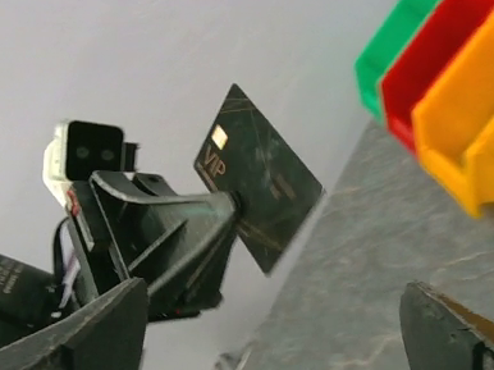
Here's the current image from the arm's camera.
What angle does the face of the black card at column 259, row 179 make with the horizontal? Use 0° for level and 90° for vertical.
33 degrees

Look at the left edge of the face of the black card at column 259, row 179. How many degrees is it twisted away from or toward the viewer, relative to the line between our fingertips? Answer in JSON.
{"direction": "away", "degrees": 45}

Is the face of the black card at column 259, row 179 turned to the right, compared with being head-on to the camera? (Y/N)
N

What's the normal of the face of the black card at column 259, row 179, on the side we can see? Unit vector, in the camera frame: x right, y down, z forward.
[-0.74, -0.05, -0.67]

